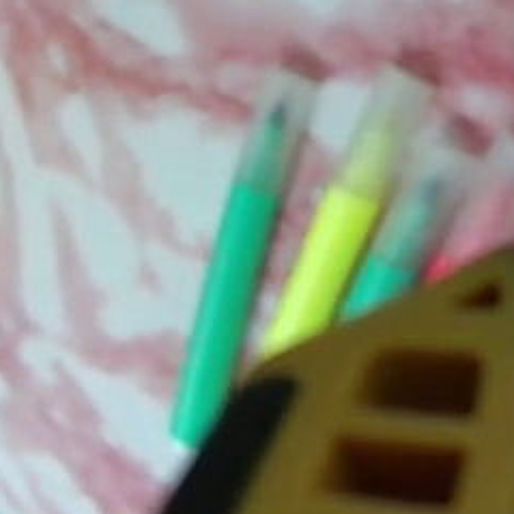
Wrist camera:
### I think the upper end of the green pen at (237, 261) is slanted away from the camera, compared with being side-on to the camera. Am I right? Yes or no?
No

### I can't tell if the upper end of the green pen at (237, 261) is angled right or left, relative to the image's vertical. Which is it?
Right

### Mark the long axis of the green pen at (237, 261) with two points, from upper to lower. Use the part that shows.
(295, 73) and (190, 445)

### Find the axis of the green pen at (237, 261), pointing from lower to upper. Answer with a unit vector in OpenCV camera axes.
x=0.30, y=-0.91, z=-0.28

